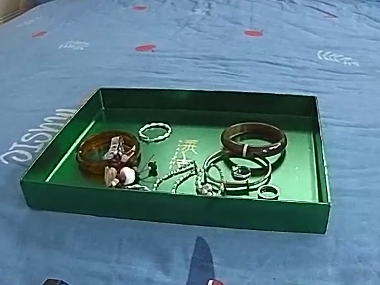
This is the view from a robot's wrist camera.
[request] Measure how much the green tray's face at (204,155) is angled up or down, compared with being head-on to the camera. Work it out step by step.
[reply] Normal (right, down, forward): (-0.06, -0.85, -0.53)
Result: up by 56 degrees
